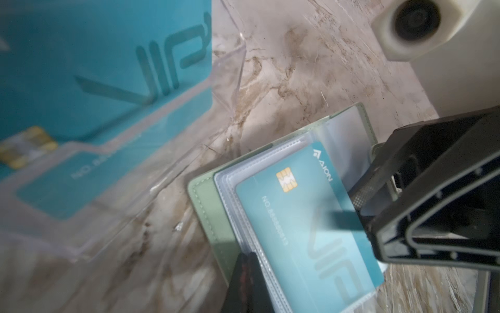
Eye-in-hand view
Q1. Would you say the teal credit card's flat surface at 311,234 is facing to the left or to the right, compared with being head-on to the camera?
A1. Right

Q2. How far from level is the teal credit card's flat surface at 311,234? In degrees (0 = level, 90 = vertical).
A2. 27 degrees

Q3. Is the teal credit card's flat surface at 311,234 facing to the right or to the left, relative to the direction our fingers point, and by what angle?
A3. 7 degrees right

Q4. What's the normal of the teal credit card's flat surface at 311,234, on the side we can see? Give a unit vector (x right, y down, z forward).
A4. (0.13, -0.13, -0.98)

